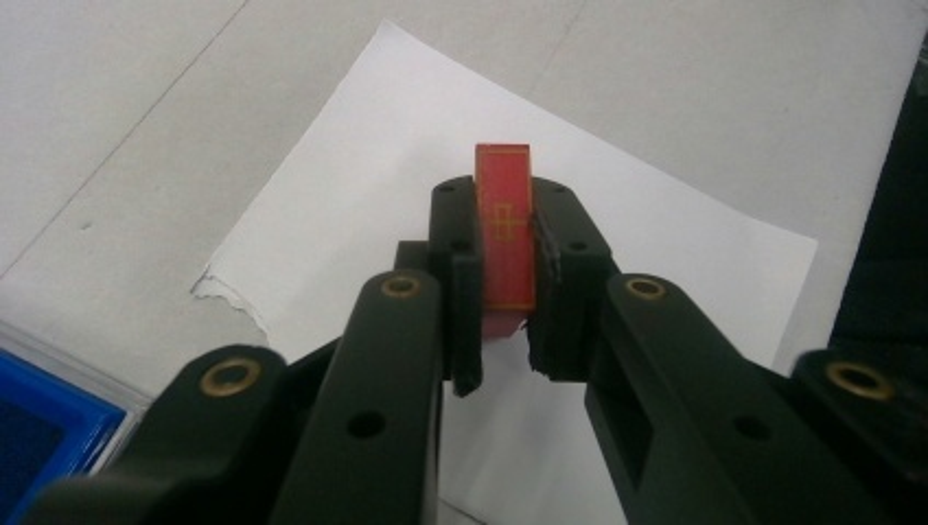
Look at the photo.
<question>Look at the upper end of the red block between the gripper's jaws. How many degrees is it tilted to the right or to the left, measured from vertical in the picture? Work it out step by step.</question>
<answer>Ends: upper (500,144); lower (513,335)
Result: 4 deg left.</answer>
